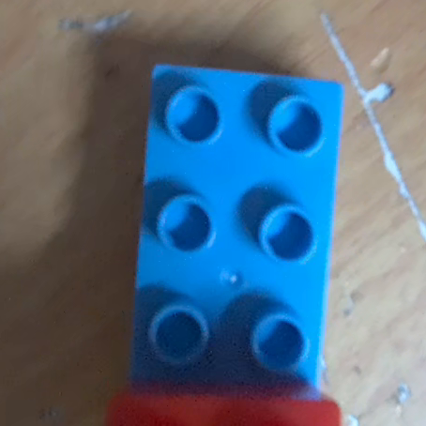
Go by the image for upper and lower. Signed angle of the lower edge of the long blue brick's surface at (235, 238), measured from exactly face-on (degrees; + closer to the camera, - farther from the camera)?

-3

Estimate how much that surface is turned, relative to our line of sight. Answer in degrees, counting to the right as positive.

2

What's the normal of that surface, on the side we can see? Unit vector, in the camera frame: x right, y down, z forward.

x=0.00, y=0.02, z=-1.00

